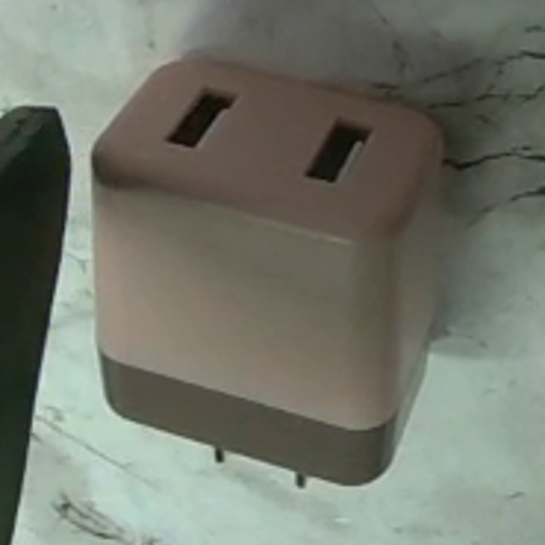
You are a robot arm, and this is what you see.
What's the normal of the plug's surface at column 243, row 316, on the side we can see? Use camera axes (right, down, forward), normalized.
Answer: [-0.35, 0.62, -0.71]
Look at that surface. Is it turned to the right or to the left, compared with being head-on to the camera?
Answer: to the left
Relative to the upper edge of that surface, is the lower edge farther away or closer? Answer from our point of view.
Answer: farther away
